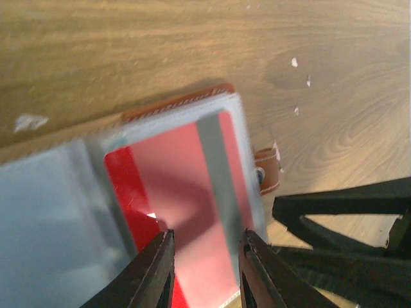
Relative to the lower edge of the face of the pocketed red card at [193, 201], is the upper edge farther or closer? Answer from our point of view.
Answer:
Closer.
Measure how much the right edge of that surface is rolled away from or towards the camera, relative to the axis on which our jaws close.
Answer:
36 deg away from the camera.
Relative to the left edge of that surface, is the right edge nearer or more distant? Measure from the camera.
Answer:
More distant.
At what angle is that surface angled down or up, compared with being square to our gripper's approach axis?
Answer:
18 deg up.
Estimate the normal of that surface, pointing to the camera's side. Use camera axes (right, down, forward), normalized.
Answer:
[0.58, 0.08, -0.81]
